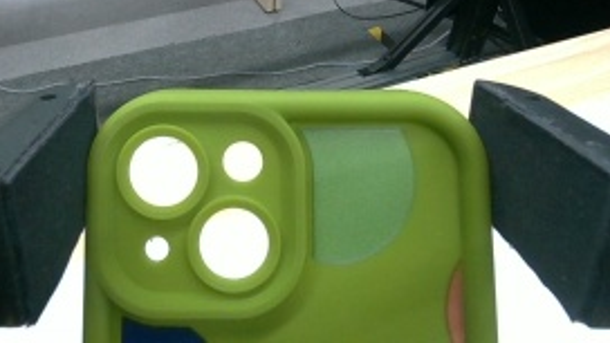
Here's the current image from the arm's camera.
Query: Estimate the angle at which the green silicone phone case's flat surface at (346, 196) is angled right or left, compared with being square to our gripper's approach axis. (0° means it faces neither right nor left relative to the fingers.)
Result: 2 deg right
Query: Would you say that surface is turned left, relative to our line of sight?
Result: no
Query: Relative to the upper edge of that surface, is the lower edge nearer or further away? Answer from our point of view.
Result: further away
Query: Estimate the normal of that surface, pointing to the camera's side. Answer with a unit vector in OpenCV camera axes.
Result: (0.16, 0.13, -0.98)
